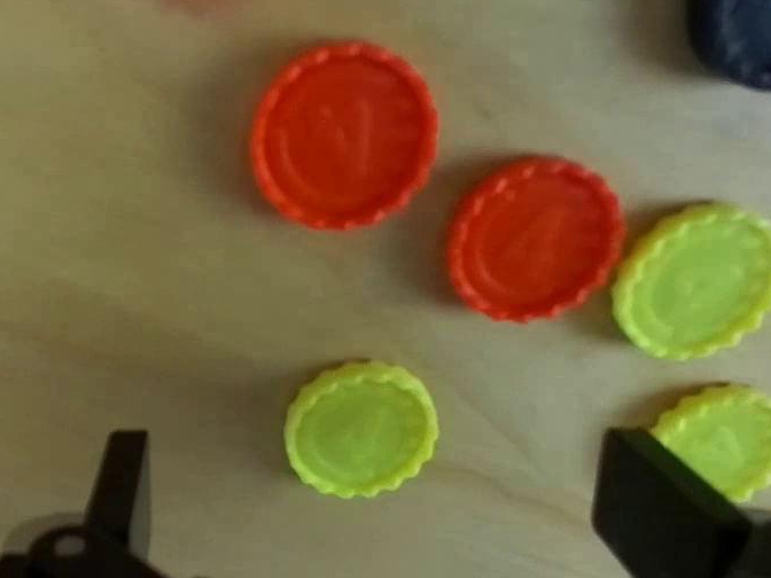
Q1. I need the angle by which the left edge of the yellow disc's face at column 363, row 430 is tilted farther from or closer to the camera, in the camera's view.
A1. closer by 14 degrees

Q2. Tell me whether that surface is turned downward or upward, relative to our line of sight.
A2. down

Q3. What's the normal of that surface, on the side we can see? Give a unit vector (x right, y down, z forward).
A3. x=0.22, y=0.43, z=-0.87

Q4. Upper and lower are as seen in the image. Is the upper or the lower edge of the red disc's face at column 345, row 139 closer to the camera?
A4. upper

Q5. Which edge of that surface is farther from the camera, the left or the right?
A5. right

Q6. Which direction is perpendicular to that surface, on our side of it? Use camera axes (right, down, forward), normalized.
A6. x=0.23, y=0.44, z=-0.87

